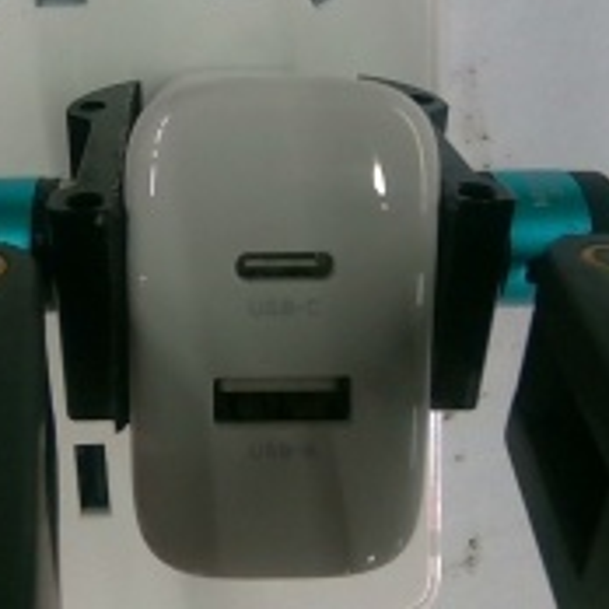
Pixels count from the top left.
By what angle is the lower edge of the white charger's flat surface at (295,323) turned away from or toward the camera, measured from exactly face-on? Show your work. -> Normal (right, down, forward): x=0.13, y=0.30, z=-0.95
Result: Away from the camera by 19°.
